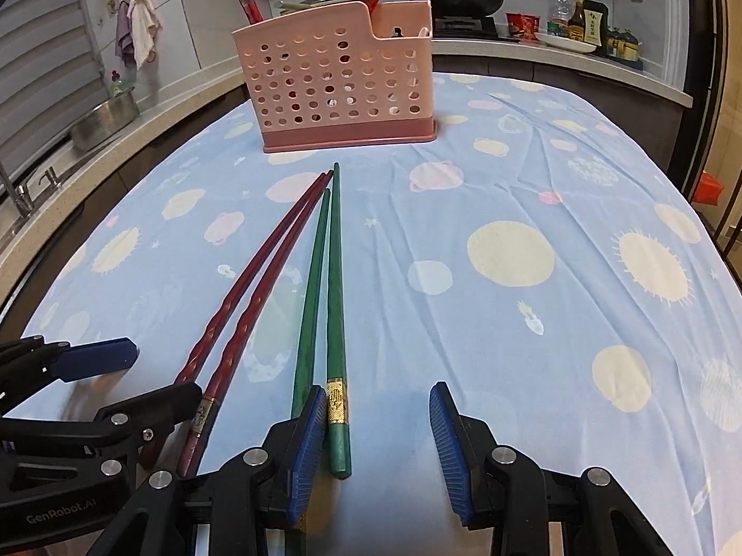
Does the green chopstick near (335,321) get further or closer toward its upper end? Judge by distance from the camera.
further
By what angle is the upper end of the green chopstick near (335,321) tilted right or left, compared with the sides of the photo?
left by 1 degree
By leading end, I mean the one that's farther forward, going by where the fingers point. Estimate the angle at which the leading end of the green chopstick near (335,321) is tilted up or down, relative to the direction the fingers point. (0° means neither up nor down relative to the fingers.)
up by 36 degrees
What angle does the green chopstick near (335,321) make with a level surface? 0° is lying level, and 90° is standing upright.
0 degrees
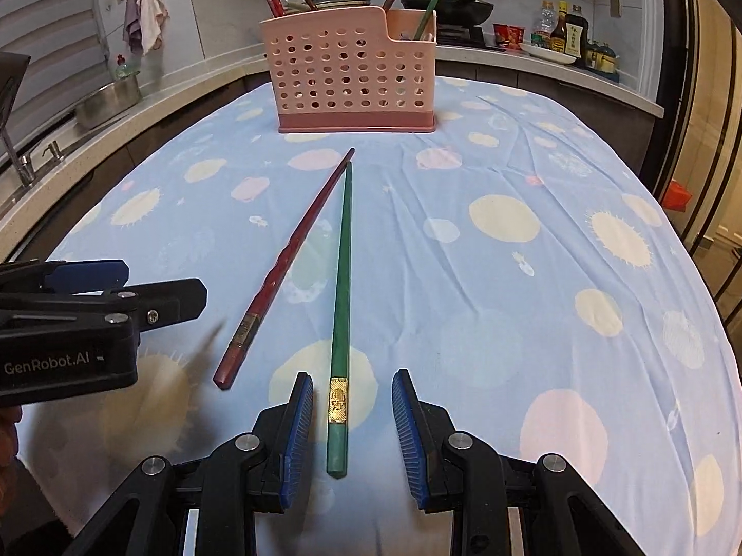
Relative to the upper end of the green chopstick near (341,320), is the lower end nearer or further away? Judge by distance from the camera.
nearer
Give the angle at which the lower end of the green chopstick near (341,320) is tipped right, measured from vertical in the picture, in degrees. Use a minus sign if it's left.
-2
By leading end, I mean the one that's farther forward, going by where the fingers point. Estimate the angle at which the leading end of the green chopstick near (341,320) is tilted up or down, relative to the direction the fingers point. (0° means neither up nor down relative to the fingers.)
up by 35 degrees
